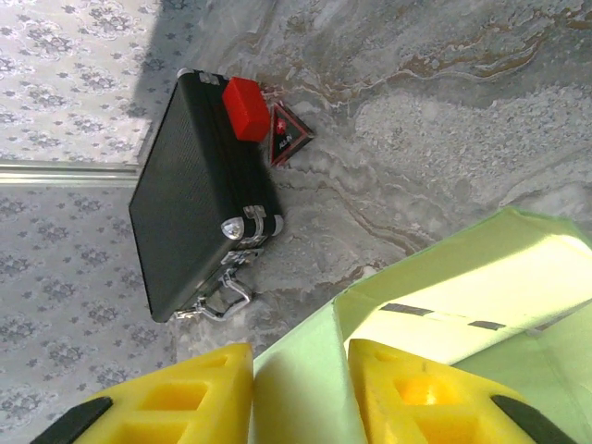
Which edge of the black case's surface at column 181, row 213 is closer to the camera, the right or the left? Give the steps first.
Normal (right, down, forward): x=-0.78, y=0.07, z=-0.62
Result: The right edge.
